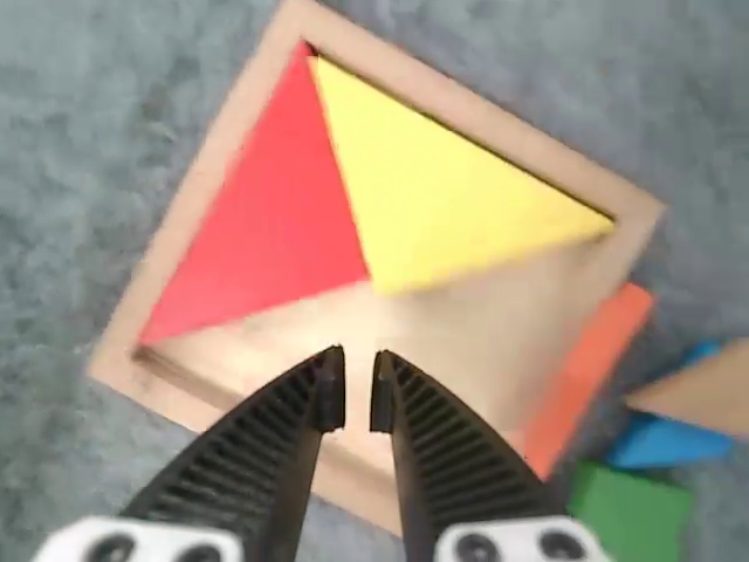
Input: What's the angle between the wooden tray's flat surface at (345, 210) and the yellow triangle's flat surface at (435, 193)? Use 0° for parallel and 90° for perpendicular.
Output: 1°.
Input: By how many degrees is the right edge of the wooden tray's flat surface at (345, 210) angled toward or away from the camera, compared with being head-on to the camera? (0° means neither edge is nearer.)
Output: 5° toward the camera.
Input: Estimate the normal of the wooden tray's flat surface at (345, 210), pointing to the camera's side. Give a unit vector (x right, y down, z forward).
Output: x=-0.03, y=0.09, z=-1.00
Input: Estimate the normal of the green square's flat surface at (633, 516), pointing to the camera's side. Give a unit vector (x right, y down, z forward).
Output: x=0.10, y=0.07, z=-0.99
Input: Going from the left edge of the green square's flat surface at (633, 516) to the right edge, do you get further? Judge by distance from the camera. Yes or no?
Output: Yes.
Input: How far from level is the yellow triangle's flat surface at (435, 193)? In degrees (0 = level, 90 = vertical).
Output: 3°.
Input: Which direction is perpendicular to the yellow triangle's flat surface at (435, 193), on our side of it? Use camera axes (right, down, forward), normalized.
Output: x=-0.04, y=0.08, z=-1.00
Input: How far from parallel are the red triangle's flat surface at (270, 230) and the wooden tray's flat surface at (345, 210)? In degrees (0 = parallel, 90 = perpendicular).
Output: 2°.
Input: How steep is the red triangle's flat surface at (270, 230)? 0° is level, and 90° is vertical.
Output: 1°.
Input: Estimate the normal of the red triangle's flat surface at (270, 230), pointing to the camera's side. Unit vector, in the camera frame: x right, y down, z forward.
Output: x=-0.01, y=0.11, z=-0.99
